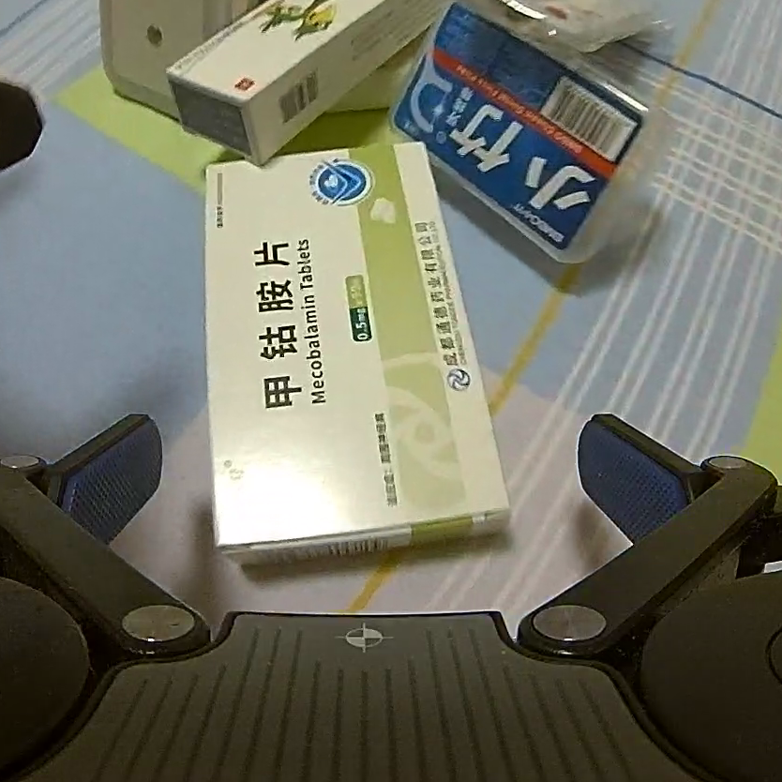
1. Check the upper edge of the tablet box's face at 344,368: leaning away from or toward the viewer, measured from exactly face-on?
away from the viewer
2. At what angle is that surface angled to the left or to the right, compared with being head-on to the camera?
to the left by 3 degrees
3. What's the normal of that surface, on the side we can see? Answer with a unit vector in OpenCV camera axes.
[0.01, -0.39, -0.92]
